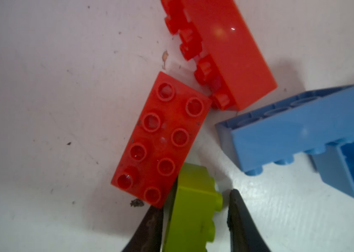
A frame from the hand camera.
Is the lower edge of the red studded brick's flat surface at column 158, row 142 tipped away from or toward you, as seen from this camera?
Away

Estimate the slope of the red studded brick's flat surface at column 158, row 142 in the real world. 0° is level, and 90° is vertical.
1 degree

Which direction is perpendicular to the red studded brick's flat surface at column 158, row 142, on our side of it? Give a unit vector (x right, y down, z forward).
[-0.05, 0.10, -0.99]

